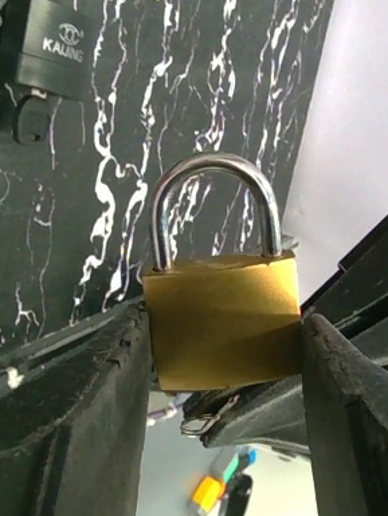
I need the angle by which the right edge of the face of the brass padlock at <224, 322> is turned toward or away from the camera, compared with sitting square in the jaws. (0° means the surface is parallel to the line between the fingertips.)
0 degrees
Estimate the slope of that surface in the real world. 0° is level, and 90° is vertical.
62 degrees
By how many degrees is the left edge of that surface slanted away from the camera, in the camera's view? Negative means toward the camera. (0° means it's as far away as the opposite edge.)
0
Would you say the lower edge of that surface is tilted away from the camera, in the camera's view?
Yes
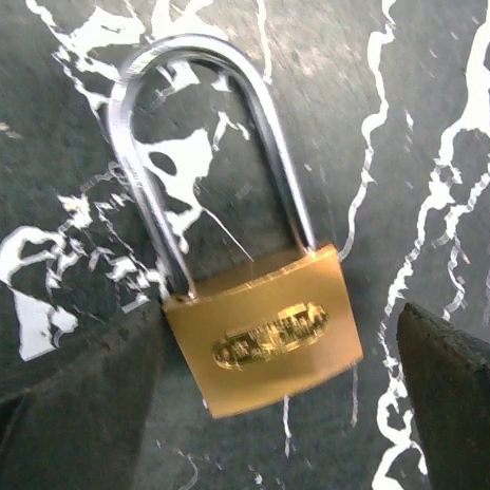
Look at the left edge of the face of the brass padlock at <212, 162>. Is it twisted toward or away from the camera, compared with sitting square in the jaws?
Toward the camera
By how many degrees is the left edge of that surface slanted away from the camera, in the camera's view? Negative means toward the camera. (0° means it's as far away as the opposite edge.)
-5
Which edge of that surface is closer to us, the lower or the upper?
The upper edge
